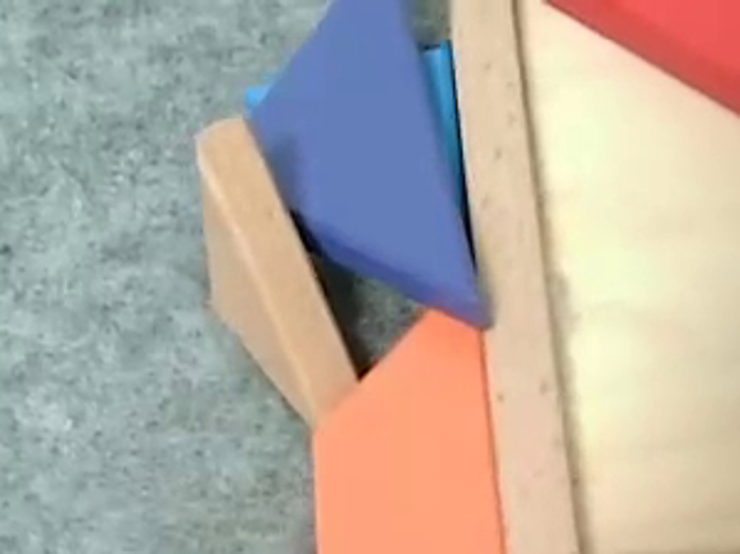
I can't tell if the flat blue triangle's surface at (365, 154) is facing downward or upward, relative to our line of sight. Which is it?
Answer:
Upward.
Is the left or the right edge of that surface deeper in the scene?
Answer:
The left edge.
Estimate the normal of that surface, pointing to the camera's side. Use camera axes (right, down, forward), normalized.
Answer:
x=-0.28, y=-0.49, z=-0.82
